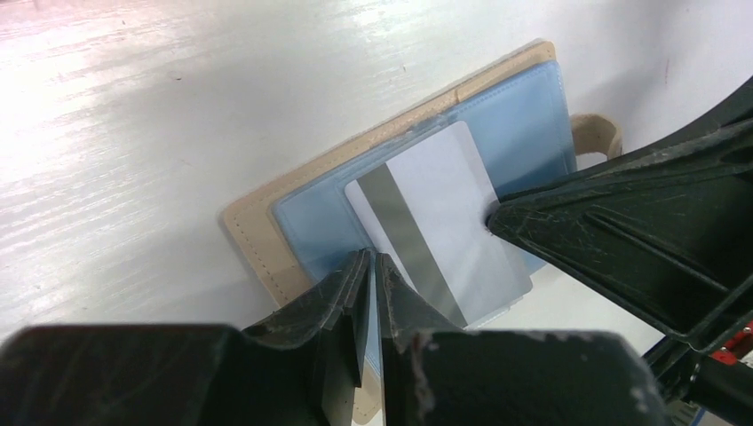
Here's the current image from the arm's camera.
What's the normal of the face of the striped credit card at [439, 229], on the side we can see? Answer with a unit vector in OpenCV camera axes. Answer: x=0.36, y=0.23, z=-0.91
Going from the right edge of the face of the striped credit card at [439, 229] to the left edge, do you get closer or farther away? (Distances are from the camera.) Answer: Closer.
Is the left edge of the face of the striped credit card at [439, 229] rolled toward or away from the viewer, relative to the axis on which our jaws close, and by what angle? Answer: 23° toward.
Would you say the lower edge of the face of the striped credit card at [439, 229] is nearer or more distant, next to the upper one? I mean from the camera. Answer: More distant.
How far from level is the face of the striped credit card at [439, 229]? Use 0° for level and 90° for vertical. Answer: 6°.
